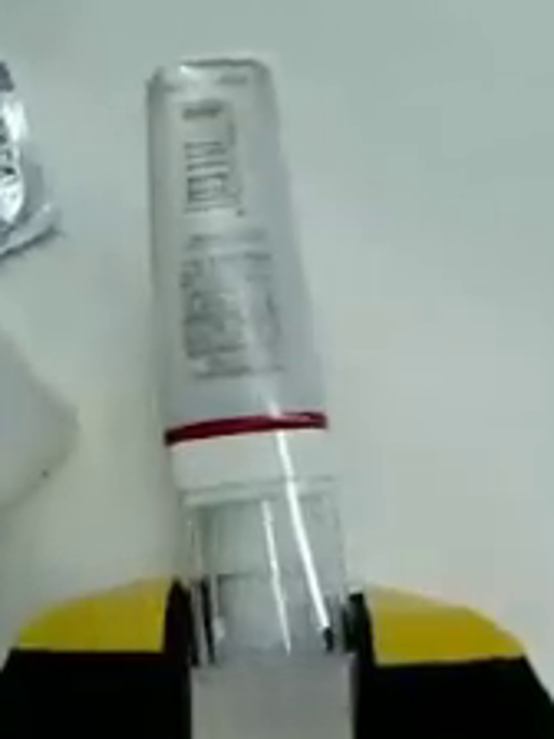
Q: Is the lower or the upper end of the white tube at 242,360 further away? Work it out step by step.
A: Ends: upper 206,58; lower 285,659
Axis, lower to upper (right, down, forward): [-0.14, -0.95, 0.28]
Result: Upper
